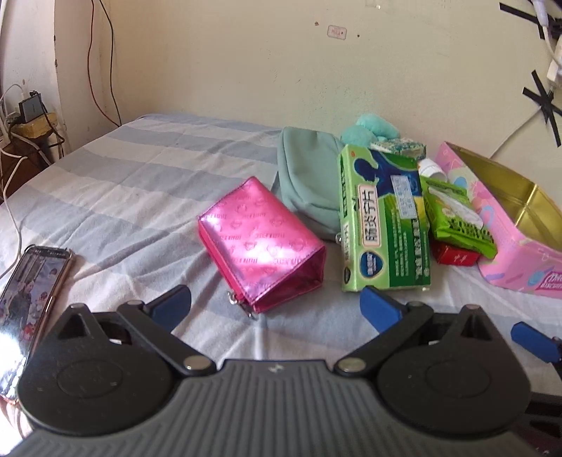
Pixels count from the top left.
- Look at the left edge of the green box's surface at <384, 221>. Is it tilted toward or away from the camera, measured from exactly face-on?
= Toward the camera
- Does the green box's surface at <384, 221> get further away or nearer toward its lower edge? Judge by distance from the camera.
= Nearer
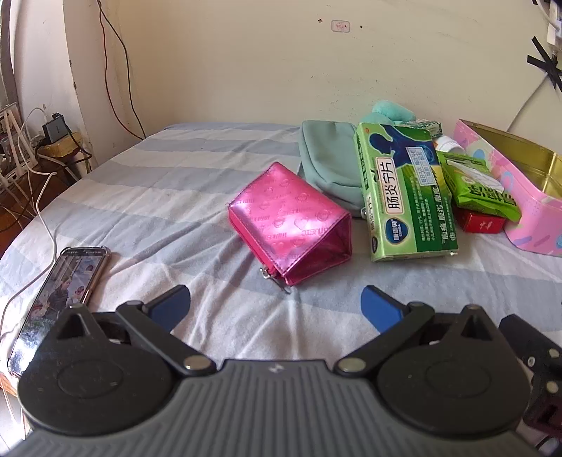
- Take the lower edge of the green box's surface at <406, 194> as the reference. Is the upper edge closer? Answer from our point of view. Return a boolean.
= False
